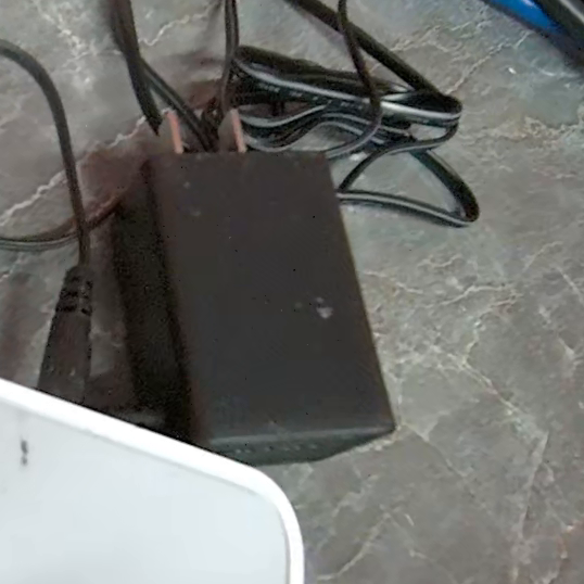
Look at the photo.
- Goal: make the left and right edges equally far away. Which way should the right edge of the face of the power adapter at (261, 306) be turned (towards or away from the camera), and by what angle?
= Turn it 29 deg towards the camera
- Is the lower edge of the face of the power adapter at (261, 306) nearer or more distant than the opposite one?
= Nearer
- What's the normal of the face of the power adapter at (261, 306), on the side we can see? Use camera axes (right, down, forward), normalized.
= [0.50, -0.31, -0.81]
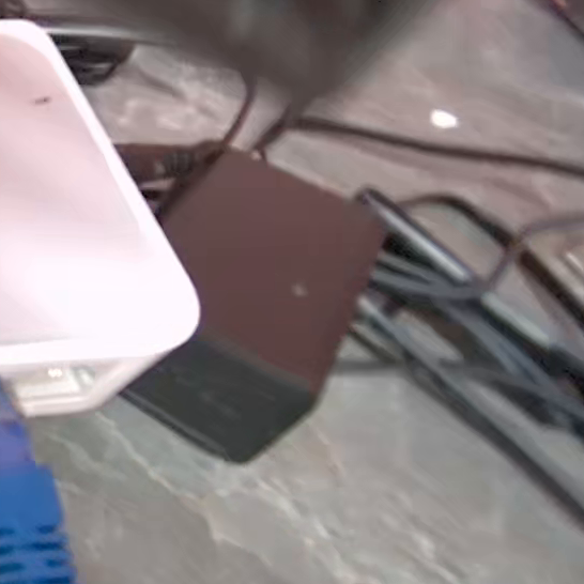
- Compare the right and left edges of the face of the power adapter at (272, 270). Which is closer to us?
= The left edge
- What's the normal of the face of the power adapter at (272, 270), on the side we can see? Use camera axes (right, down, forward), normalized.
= [0.57, -0.53, -0.63]
